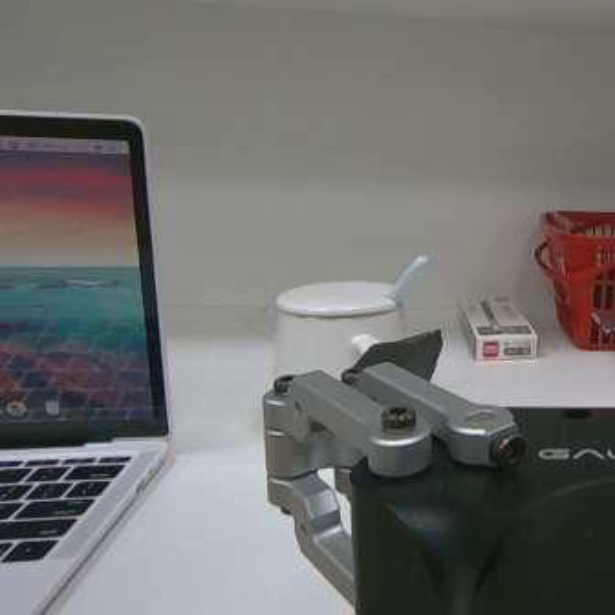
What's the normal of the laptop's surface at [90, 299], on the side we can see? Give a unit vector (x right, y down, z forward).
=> x=-0.15, y=0.44, z=-0.89
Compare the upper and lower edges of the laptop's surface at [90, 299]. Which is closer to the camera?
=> upper
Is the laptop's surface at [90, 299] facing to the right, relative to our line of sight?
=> no
